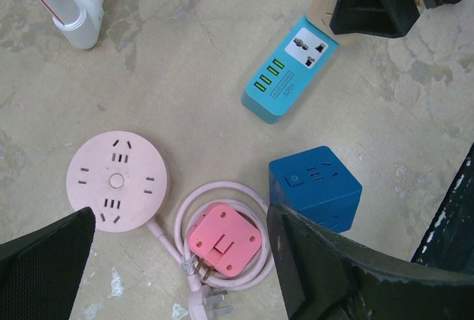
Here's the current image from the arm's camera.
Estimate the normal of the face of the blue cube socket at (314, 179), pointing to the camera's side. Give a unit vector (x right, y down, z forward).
x=-0.11, y=-0.70, z=-0.70

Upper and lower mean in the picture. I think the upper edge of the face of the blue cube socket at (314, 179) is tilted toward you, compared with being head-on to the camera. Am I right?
No

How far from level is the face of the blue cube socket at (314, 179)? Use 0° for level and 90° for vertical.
40°

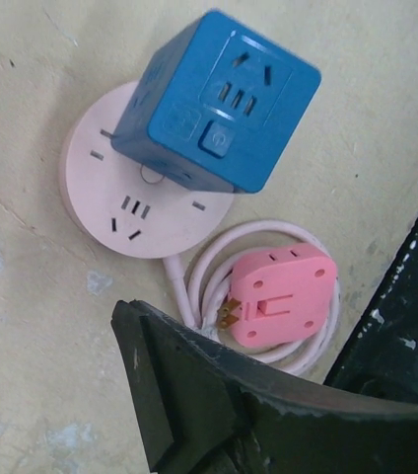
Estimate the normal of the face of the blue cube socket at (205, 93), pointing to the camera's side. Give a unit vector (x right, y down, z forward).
x=0.43, y=0.14, z=-0.89

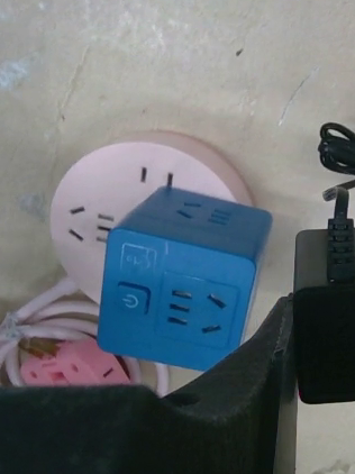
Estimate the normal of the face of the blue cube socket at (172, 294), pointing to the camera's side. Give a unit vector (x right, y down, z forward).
x=-0.28, y=0.35, z=-0.89

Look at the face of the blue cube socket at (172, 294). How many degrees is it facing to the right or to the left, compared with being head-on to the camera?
18° to the left

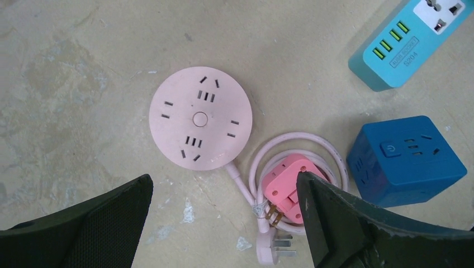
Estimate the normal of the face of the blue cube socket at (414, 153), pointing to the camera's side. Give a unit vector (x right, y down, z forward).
x=-0.14, y=-0.56, z=-0.81

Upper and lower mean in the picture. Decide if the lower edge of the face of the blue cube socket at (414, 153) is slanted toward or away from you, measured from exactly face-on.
Toward me

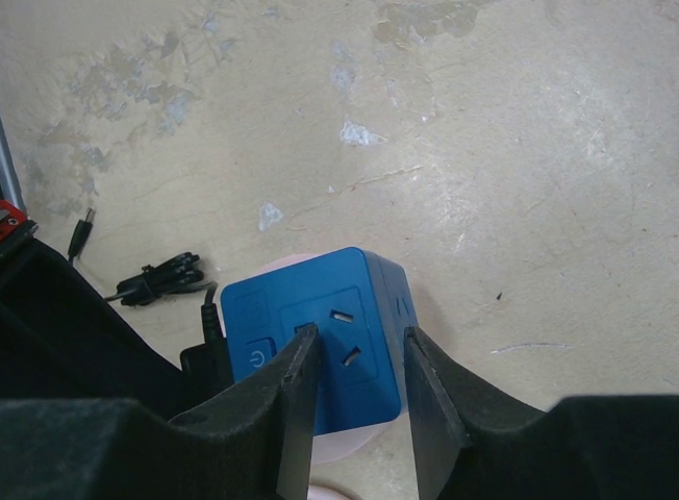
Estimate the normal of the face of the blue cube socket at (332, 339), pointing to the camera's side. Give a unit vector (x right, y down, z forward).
x=-0.38, y=-0.12, z=-0.92

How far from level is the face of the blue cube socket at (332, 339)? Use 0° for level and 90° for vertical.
2°

